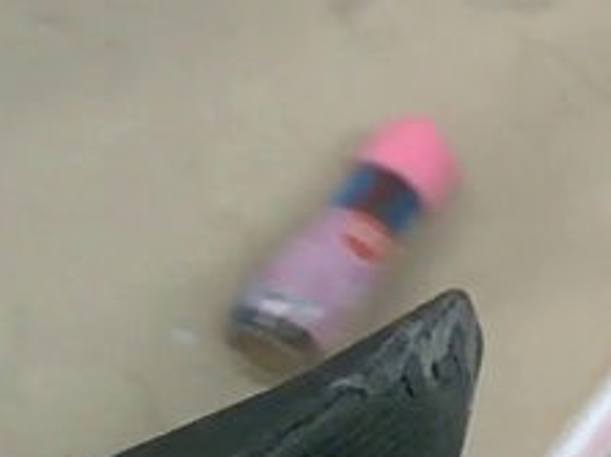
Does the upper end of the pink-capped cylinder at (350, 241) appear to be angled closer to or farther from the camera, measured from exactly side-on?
Farther from the camera.
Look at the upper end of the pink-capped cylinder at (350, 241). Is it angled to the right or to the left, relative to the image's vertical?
To the right.
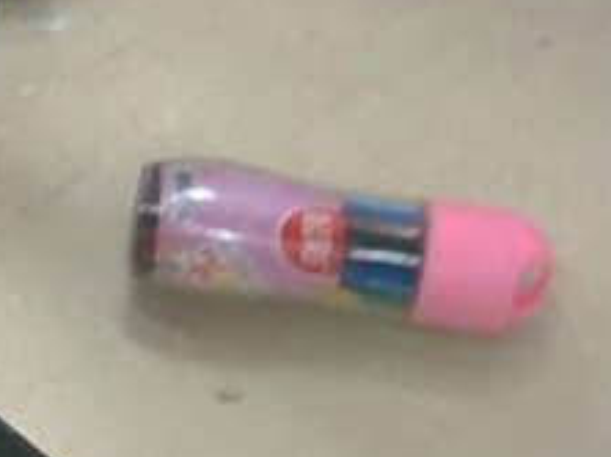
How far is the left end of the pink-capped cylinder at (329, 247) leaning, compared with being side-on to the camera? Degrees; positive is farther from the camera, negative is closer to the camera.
-6
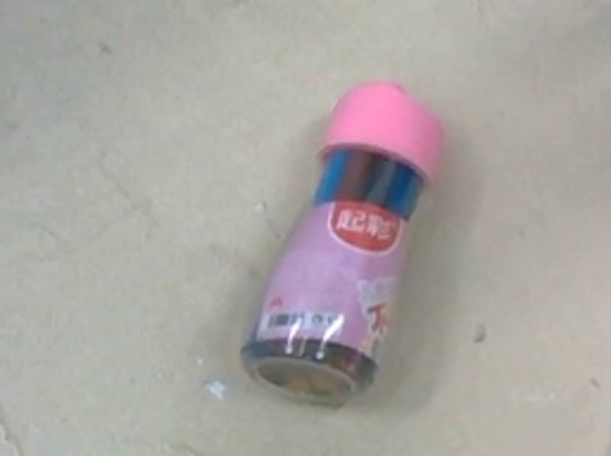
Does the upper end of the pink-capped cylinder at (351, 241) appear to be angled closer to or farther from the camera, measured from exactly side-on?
Farther from the camera.
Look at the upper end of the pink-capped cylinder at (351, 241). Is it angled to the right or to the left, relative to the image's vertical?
To the right.
